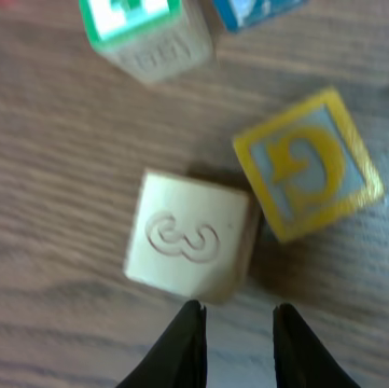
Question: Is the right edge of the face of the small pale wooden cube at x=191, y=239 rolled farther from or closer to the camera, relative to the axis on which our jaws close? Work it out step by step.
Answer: Normal (right, down, forward): (-0.32, 0.01, -0.95)
Line between the fingertips: (0.99, 0.01, -0.16)
Result: Closer.

